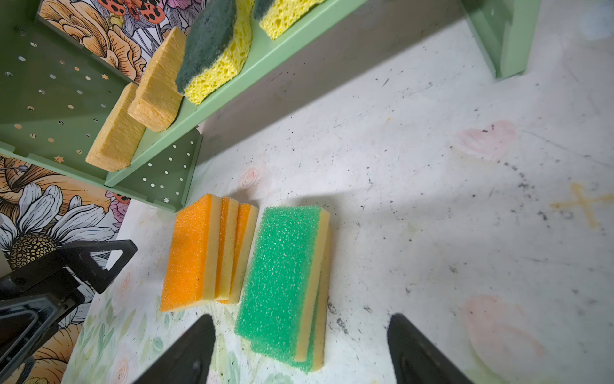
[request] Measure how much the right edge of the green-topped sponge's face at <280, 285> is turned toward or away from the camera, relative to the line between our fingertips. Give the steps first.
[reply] Normal (right, down, forward): x=-0.53, y=-0.40, z=-0.75
Line between the fingertips: x=1.00, y=0.00, z=0.04
Result: toward by 34°
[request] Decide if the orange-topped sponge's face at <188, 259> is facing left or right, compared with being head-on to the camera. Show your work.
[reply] Normal (right, down, forward): x=-0.54, y=-0.39, z=-0.75
Result: left
